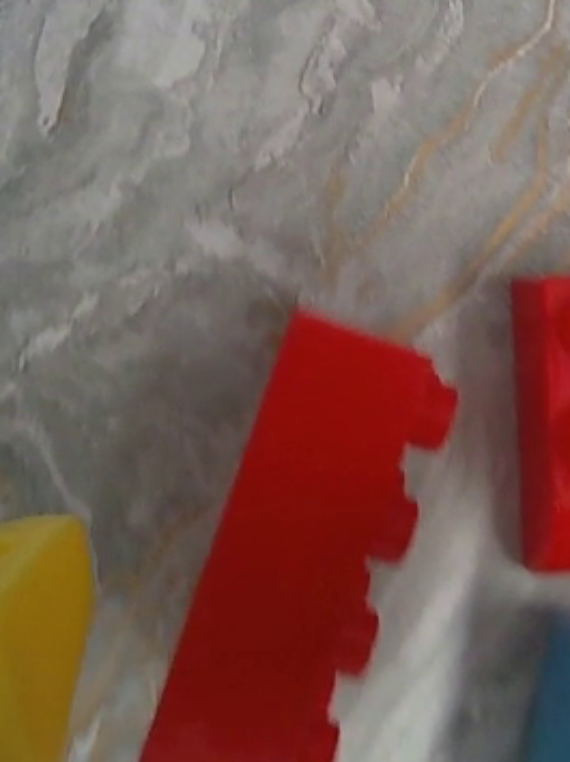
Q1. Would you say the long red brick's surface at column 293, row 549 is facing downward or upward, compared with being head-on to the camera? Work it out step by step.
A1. Normal (right, down, forward): x=0.00, y=0.16, z=-0.99
Result: Down.

